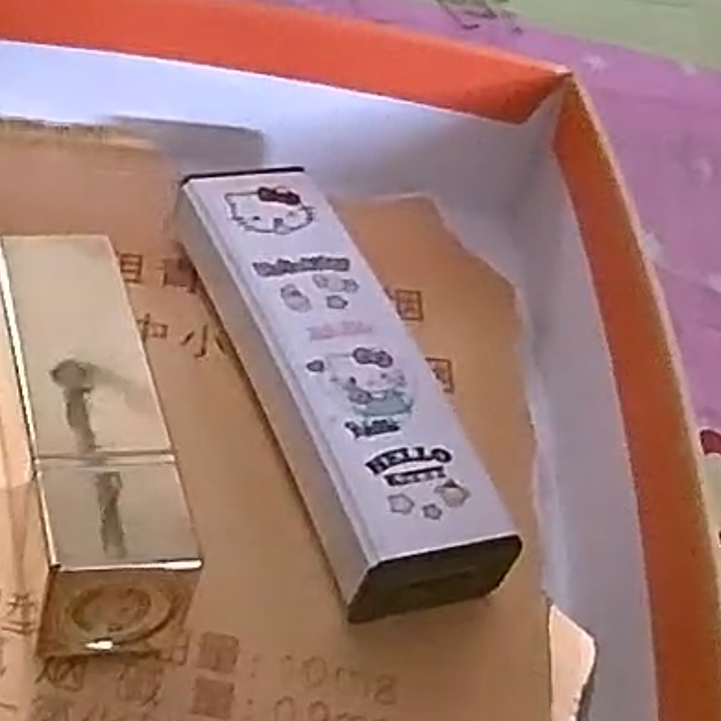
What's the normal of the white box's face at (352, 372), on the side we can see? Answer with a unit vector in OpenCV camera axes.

(0.24, -0.68, -0.69)

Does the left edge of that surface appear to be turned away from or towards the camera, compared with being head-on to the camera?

towards

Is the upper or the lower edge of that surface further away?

upper

